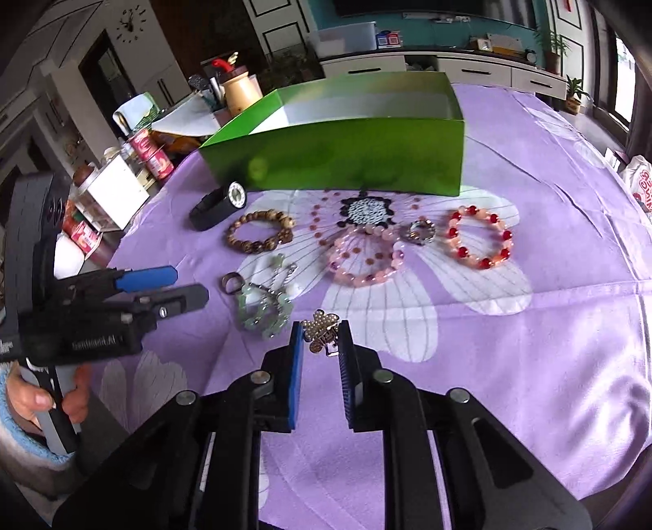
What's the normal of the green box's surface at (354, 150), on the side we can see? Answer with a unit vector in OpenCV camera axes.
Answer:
(-0.31, 0.82, -0.48)
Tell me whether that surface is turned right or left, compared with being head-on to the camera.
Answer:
left
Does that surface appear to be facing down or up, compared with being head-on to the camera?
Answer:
down
